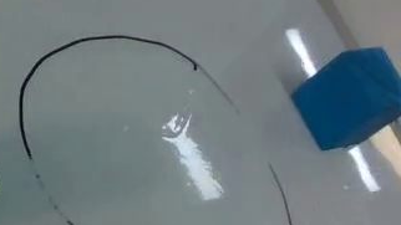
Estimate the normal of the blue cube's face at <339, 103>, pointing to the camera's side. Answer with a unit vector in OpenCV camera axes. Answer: (-0.66, 0.08, -0.75)
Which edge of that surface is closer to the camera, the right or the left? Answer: The right edge
